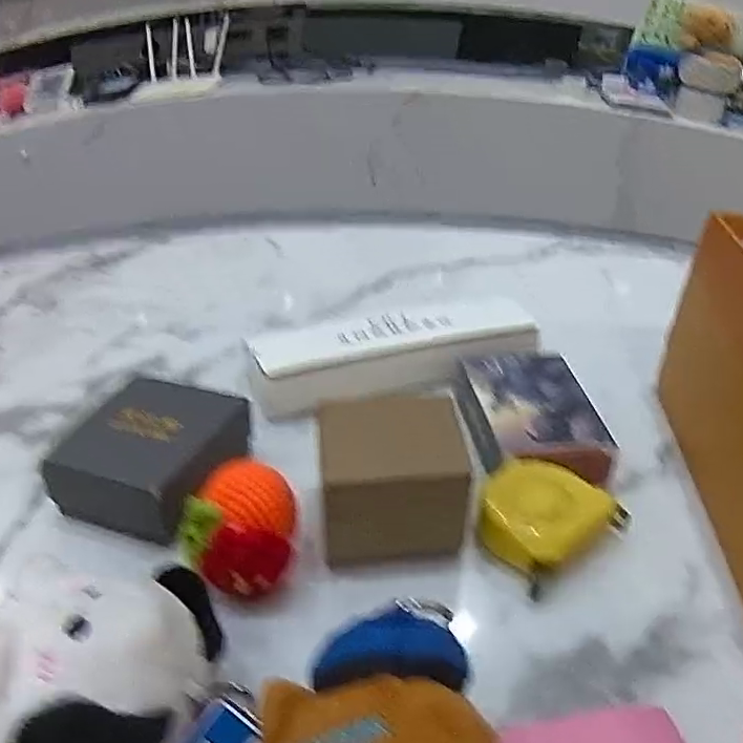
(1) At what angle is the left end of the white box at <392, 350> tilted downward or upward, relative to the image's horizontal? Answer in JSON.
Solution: {"direction": "down", "degrees": 14}
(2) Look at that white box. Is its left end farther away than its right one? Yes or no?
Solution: No.
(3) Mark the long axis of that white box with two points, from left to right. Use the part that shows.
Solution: <252, 391> and <536, 318>
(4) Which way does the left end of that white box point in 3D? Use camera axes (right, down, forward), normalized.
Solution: x=-0.92, y=0.23, z=-0.30
